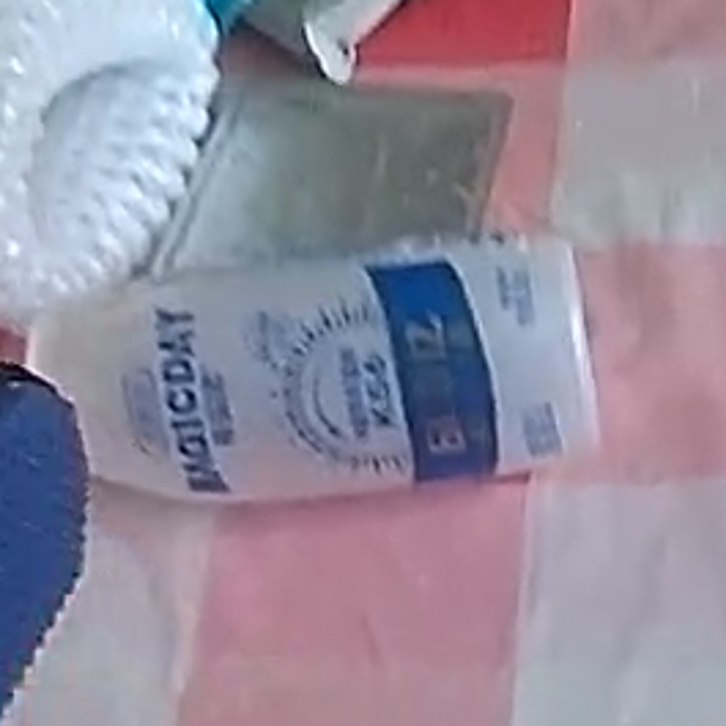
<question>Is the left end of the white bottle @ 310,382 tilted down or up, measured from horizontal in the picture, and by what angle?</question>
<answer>Down by 7°</answer>
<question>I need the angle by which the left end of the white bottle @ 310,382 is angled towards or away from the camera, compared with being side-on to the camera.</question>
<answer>Away from the camera by 12°</answer>
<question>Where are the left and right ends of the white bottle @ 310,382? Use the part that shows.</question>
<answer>33,410 and 588,345</answer>
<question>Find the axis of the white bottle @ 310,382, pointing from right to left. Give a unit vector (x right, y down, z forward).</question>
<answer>[-0.98, 0.14, 0.16]</answer>
